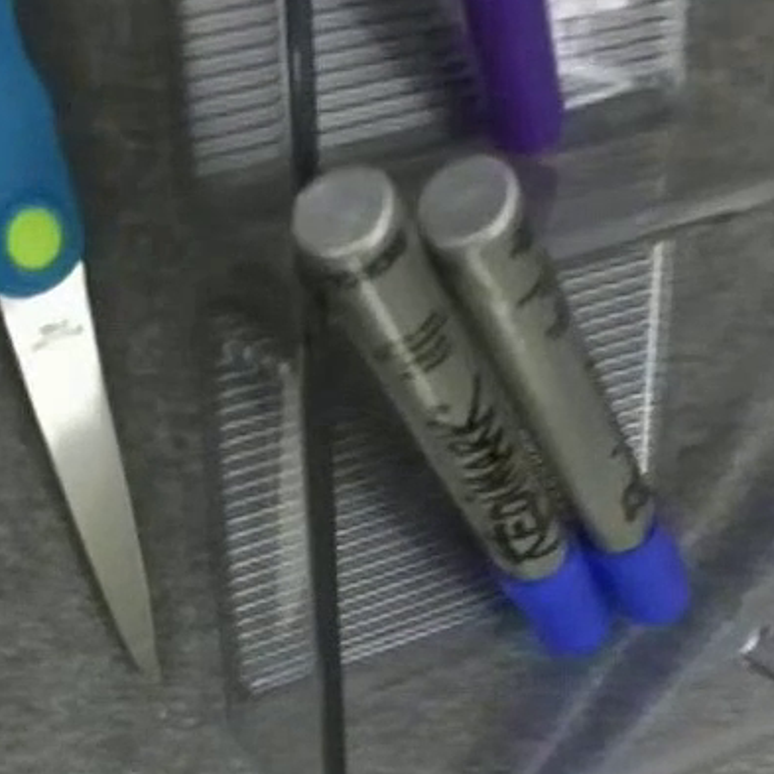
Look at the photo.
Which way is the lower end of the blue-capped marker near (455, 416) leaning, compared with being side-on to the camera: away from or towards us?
away from us
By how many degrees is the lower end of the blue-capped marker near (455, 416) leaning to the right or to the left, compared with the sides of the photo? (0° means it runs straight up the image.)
30° to the right
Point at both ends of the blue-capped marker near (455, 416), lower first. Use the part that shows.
(591, 650) and (317, 178)
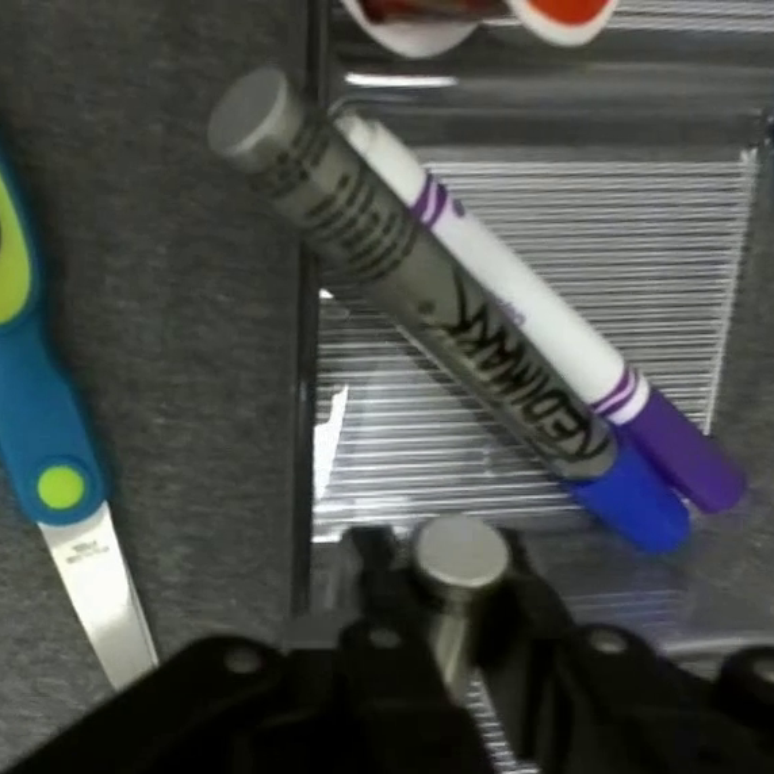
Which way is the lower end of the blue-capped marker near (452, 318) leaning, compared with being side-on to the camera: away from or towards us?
away from us
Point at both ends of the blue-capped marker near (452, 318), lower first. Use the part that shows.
(677, 547) and (228, 90)
